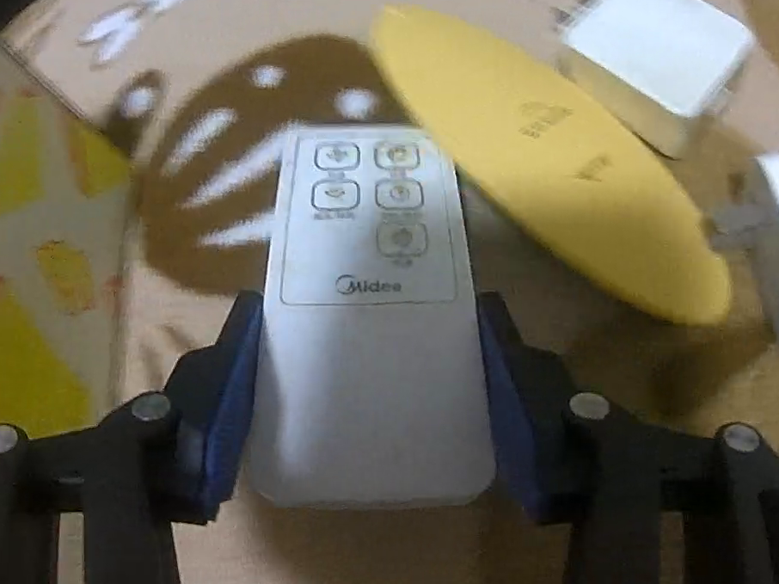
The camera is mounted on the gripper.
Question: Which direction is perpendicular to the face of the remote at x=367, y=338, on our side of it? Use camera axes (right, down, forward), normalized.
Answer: [0.09, -0.47, -0.88]

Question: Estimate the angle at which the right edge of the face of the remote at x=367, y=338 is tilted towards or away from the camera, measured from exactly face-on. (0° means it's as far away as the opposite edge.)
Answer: 3 degrees away

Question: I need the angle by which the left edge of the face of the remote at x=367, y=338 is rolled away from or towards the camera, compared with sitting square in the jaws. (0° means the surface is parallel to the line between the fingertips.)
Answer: 3 degrees towards

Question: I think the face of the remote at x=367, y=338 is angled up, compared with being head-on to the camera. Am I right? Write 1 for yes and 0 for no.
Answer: 1

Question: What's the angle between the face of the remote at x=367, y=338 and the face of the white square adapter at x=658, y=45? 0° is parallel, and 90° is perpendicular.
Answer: 26 degrees

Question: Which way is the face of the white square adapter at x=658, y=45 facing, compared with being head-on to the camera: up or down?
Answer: Up

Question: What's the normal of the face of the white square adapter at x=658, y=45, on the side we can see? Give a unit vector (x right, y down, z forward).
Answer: [-0.33, -0.30, -0.90]

